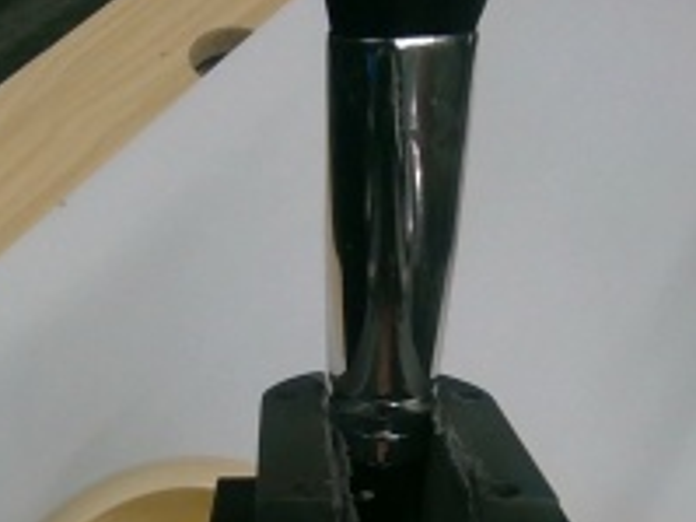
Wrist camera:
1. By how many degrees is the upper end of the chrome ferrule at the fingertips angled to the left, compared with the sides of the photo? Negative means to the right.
-5
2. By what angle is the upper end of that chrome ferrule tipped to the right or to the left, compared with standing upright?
13° left
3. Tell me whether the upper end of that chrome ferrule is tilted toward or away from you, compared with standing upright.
away
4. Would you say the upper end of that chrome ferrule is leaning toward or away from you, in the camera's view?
toward
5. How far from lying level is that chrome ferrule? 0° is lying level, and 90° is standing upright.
55°
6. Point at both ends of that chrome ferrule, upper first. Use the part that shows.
(409, 34) and (375, 464)
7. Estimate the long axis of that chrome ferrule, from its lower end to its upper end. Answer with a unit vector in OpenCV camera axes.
[0.05, -0.95, -0.31]
